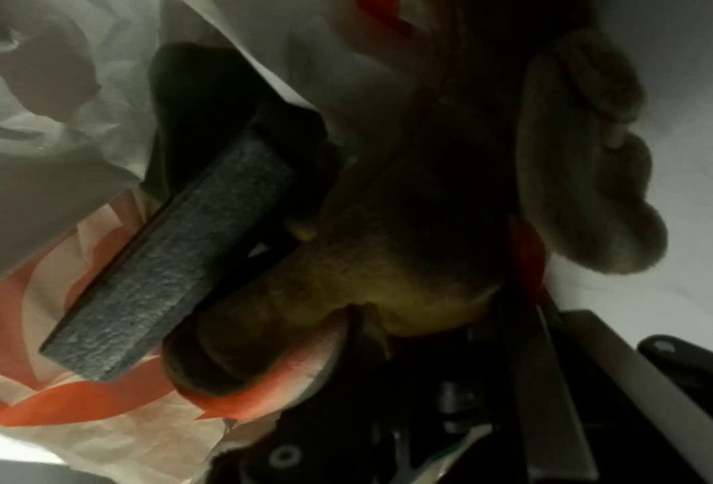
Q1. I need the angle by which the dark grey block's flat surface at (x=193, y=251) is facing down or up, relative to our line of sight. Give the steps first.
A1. Normal (right, down, forward): (-0.05, 0.47, -0.88)
Result: 31 degrees down

